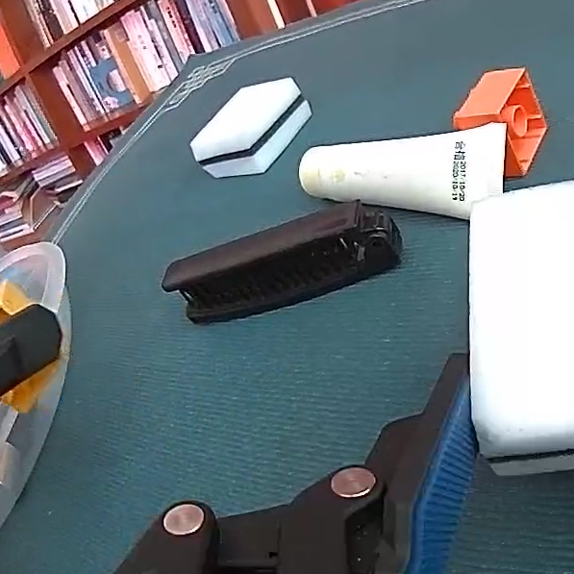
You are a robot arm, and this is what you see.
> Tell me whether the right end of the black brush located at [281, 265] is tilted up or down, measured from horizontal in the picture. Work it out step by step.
Ends: right [398, 228]; left [167, 304]
Result: Up
